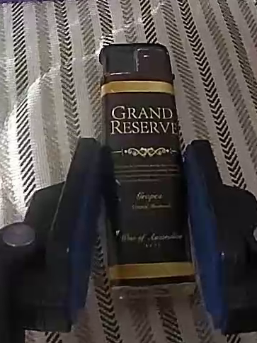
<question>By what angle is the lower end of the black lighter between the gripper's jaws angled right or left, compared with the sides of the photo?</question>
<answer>4 degrees right.</answer>
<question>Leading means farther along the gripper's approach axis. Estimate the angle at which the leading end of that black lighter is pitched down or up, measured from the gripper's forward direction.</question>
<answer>41 degrees up.</answer>
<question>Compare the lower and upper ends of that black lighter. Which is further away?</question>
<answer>The upper end.</answer>
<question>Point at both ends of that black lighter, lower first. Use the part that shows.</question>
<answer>(151, 286) and (135, 43)</answer>
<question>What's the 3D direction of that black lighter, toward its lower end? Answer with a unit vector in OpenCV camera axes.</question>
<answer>[0.05, 0.96, -0.29]</answer>
